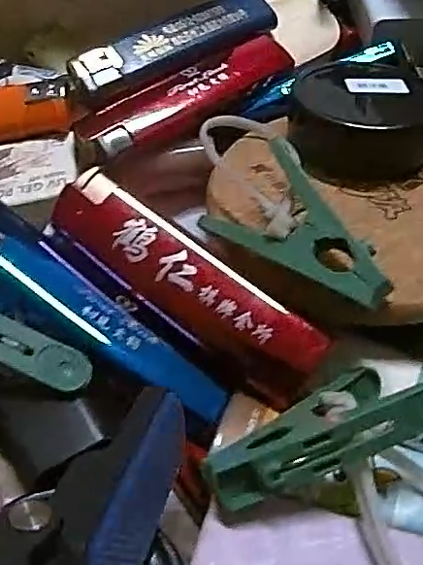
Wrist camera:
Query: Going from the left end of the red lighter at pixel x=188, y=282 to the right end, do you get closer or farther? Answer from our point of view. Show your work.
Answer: Ends: right x=314, y=373; left x=65, y=187
Axis, left to right (right, down, forward): x=0.79, y=0.57, z=-0.22
Result: Closer.
